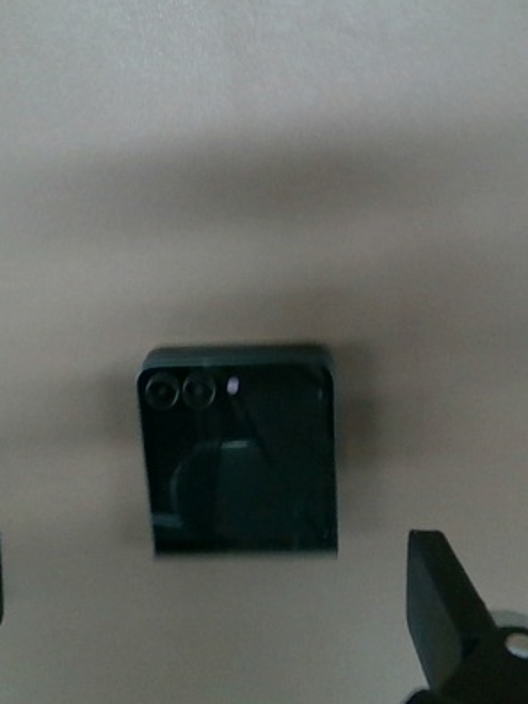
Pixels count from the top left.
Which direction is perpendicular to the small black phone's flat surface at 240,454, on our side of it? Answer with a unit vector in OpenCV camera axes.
x=-0.03, y=0.35, z=-0.94

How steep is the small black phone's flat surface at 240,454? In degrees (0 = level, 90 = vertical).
3°

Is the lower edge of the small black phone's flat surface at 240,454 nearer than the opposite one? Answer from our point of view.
no

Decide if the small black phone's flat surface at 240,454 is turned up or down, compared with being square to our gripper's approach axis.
down

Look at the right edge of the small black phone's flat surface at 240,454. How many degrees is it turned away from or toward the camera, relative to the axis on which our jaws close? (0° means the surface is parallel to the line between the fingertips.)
toward the camera by 3°

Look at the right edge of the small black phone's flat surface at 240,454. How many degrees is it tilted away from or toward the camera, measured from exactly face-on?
toward the camera by 4°

